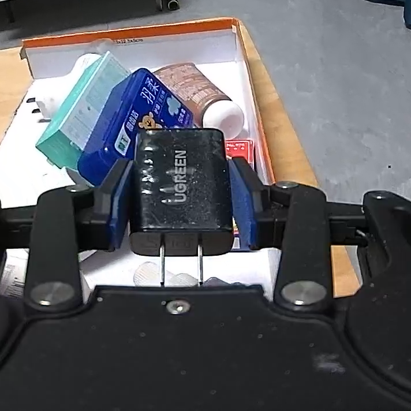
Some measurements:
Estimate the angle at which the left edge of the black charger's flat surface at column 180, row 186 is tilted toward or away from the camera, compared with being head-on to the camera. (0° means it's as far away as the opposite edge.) 3° toward the camera
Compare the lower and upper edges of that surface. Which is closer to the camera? the lower edge
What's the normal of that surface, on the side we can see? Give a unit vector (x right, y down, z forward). x=0.08, y=-0.52, z=-0.85
